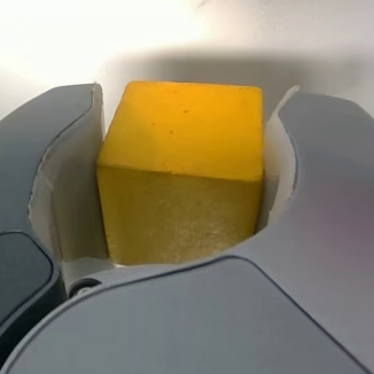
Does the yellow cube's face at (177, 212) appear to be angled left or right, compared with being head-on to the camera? left
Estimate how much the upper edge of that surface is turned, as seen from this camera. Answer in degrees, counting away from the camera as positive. -44
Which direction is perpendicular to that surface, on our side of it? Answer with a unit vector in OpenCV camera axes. [-0.12, 0.65, -0.75]
